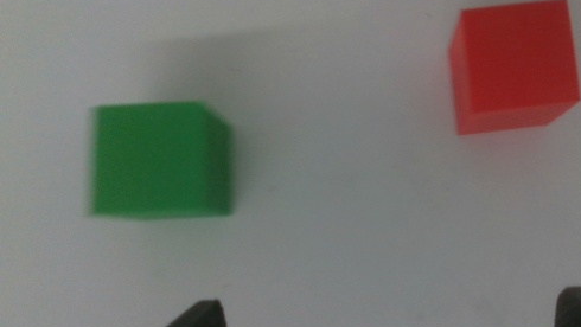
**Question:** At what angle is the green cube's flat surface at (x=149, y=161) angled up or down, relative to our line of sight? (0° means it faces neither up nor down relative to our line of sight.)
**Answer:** 12° up

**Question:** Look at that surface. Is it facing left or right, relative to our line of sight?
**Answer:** Left

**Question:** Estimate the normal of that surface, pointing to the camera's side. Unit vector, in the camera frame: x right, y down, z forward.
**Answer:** (-0.18, -0.19, -0.97)

